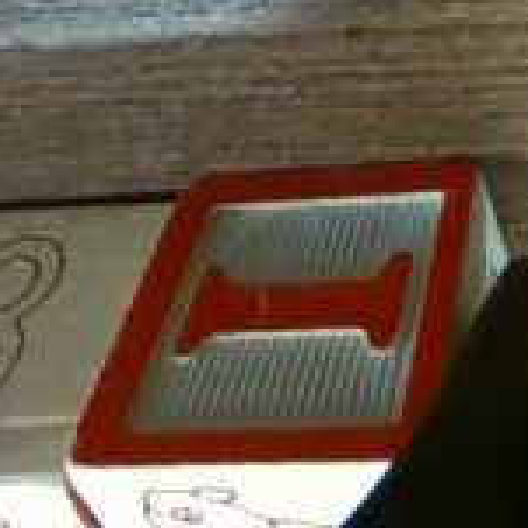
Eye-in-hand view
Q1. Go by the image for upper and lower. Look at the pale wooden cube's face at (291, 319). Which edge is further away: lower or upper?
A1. The upper edge

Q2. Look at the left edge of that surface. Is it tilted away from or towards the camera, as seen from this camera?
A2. Away from the camera

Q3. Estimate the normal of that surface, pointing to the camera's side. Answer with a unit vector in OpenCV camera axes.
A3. x=-0.33, y=-0.60, z=-0.73

